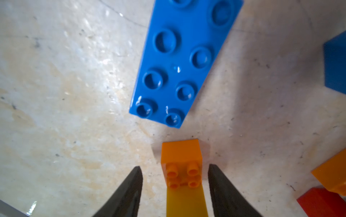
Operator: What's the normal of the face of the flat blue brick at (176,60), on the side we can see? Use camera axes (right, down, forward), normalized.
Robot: x=0.04, y=0.52, z=-0.86
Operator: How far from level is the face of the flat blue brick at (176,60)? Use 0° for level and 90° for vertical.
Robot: 1 degree
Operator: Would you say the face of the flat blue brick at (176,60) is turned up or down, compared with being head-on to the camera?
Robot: down
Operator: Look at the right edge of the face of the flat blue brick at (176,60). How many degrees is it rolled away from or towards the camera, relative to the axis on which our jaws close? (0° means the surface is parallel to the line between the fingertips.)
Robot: away by 3 degrees
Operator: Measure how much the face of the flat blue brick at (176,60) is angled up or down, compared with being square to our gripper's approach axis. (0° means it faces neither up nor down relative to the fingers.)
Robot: down by 4 degrees
